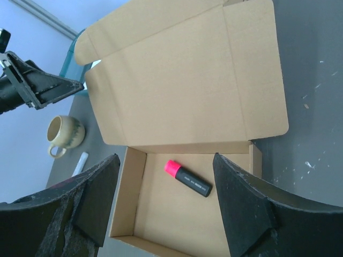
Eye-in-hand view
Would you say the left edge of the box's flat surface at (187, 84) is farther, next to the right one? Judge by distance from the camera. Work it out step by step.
Normal (right, down, forward): [-0.54, 0.33, -0.77]
Result: Yes
